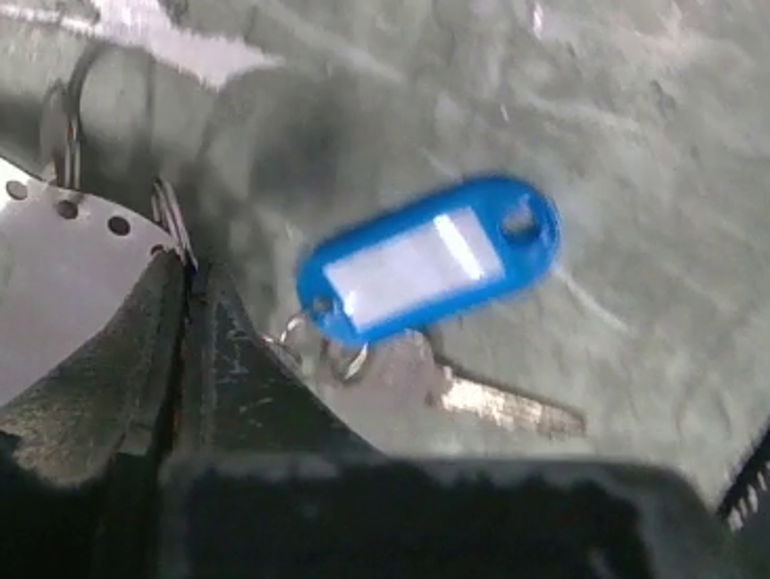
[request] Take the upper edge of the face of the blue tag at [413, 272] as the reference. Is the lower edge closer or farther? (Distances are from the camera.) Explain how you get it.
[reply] Normal (right, down, forward): [-0.09, 0.52, -0.85]
Result: Farther.
